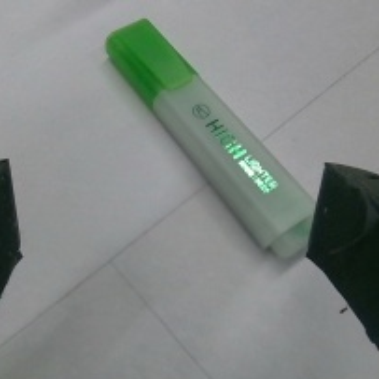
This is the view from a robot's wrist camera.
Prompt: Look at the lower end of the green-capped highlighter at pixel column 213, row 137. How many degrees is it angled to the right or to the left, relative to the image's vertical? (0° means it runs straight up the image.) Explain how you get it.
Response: Ends: lower column 304, row 247; upper column 119, row 25
Result: 40° right.

